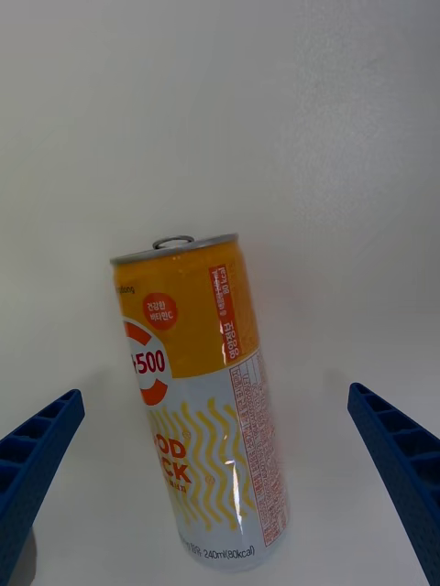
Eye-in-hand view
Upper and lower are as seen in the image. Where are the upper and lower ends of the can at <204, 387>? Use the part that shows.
<174, 236> and <240, 570>
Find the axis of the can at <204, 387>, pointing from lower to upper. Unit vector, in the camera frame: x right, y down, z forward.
[-0.18, -0.97, -0.15]
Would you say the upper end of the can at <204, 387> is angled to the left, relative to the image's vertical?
yes
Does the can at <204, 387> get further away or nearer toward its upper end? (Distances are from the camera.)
nearer
